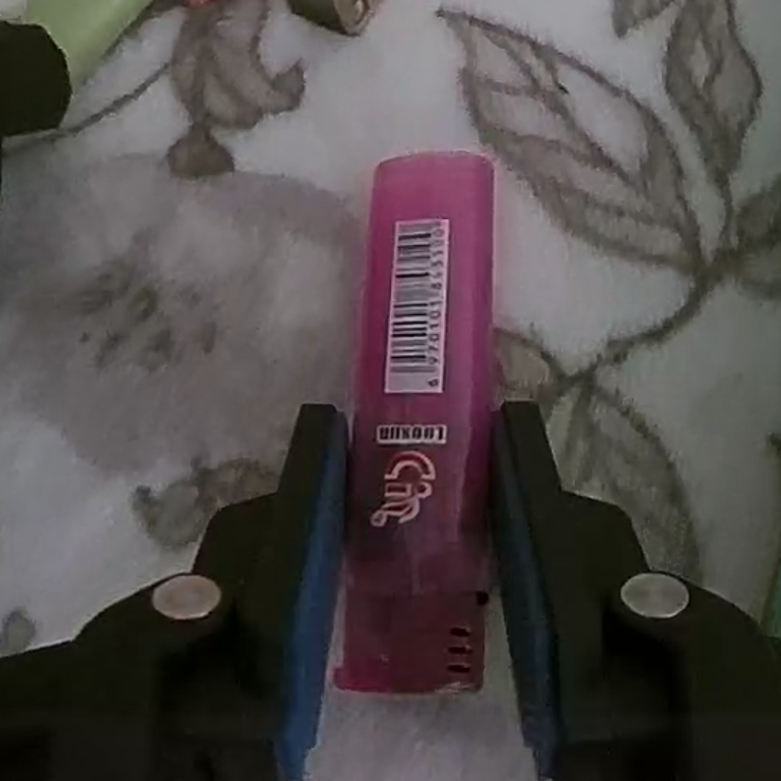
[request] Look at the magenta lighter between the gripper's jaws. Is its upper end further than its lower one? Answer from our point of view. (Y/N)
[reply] Y
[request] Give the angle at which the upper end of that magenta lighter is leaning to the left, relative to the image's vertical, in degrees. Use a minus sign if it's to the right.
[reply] -2
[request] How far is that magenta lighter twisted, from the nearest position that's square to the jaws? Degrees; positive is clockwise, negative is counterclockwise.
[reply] 3
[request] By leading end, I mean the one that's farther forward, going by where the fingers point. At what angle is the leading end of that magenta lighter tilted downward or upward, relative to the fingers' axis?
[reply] 46° up
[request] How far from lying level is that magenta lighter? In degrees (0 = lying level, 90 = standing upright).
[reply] 7°
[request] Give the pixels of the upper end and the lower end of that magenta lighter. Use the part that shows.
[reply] (431, 152) and (409, 694)
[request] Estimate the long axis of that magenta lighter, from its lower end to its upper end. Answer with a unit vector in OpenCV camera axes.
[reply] (0.05, -0.96, 0.28)
